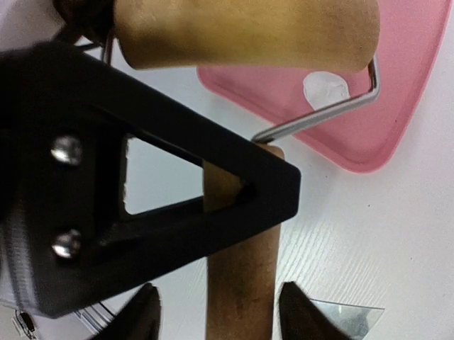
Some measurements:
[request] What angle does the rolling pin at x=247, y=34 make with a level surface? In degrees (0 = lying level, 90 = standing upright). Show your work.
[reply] Ends: right x=377, y=48; left x=116, y=45
Axis, left to right (right, down, forward): x=1.00, y=0.00, z=-0.02
Up: x=-0.38, y=0.02, z=-0.92
Result: 21°.
